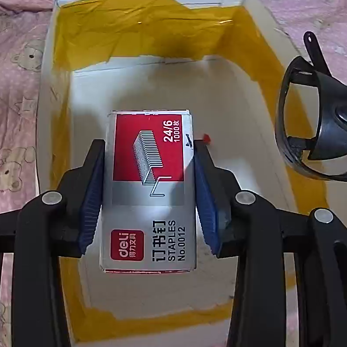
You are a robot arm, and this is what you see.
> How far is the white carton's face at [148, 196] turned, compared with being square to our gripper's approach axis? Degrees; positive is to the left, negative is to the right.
2
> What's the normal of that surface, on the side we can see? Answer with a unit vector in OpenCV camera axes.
x=0.08, y=-0.17, z=-0.98
